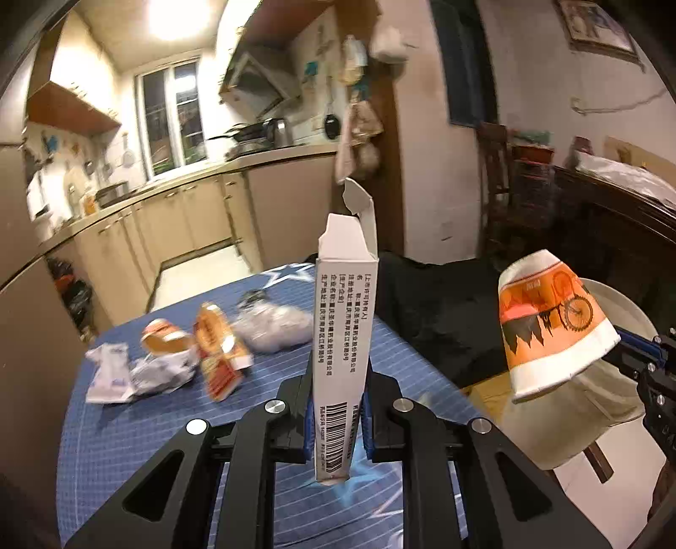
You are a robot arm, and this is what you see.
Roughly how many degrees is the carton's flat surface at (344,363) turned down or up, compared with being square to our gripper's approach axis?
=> 1° up.
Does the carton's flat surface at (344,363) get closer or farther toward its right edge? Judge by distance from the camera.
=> Farther.
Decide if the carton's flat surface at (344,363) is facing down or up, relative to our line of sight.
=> Down.
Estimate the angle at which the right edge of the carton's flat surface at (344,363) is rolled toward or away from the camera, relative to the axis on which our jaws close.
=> 13° away from the camera.
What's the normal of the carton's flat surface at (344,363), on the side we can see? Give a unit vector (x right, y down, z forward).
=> x=0.24, y=0.20, z=-0.95
